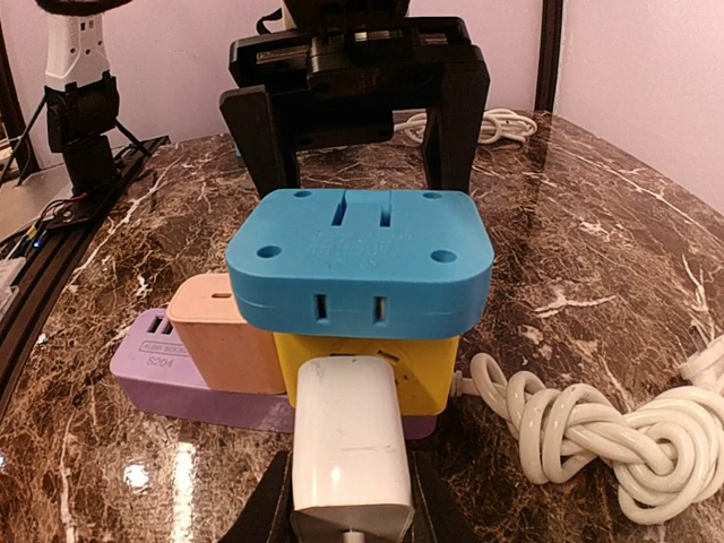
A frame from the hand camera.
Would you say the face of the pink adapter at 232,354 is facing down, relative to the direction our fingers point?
yep

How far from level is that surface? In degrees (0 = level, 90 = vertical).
89°

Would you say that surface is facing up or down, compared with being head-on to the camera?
down

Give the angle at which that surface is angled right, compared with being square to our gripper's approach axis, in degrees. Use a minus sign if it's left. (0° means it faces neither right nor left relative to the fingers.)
-3

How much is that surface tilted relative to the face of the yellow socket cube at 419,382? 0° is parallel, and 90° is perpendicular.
6°

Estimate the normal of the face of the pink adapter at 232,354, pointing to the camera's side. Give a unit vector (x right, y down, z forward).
x=-0.02, y=0.59, z=-0.81

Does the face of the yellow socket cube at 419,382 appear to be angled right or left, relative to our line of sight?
right

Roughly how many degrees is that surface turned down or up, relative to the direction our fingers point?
8° down

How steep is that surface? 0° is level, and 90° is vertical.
86°

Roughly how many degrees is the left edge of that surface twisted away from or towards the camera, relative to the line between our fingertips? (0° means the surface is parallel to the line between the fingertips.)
3° towards the camera

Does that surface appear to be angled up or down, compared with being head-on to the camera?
down

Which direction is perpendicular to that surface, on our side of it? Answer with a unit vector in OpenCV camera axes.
x=0.07, y=0.55, z=-0.83

